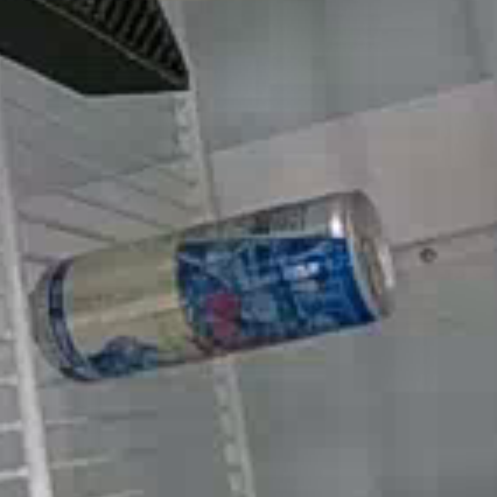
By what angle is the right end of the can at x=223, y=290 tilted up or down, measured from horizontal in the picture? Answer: up by 14°
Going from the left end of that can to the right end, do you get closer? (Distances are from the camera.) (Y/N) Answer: Y
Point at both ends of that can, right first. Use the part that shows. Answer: x=390, y=250 and x=35, y=335
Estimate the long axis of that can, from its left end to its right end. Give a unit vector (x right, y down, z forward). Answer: x=0.89, y=-0.24, z=-0.40
